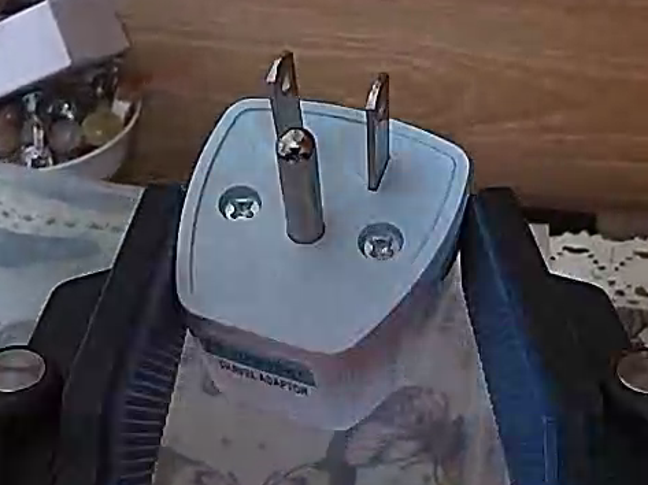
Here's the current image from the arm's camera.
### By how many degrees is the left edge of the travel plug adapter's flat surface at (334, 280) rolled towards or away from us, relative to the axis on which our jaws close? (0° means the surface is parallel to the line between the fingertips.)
away by 5 degrees

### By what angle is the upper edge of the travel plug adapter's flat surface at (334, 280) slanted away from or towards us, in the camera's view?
away by 25 degrees

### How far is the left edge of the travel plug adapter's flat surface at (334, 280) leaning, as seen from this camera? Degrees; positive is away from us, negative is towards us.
5

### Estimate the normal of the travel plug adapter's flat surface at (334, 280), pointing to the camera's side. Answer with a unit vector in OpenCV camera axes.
x=-0.09, y=-0.46, z=-0.88

